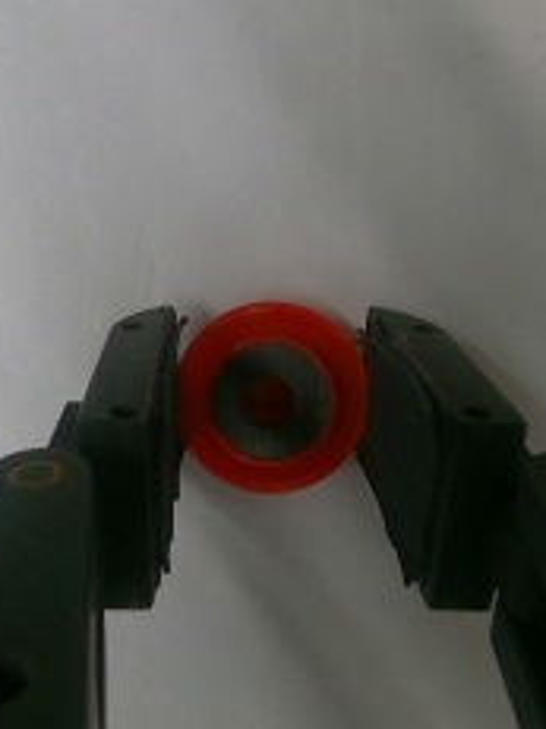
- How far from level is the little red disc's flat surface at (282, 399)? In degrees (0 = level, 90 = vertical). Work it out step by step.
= Normal (right, down, forward): [0.03, 0.04, -1.00]
Up: [0.03, 0.05, -1.00]
Result: 1°
